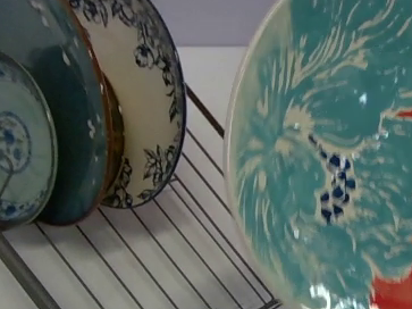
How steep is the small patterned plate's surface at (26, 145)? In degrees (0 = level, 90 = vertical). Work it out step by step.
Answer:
Normal (right, down, forward): x=-0.49, y=0.03, z=-0.87
Up: x=0.36, y=-0.66, z=-0.66
Result: 67 degrees
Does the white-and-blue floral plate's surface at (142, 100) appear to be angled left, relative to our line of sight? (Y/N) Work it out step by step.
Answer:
Normal (right, down, forward): x=-0.69, y=0.02, z=-0.72
Result: Y
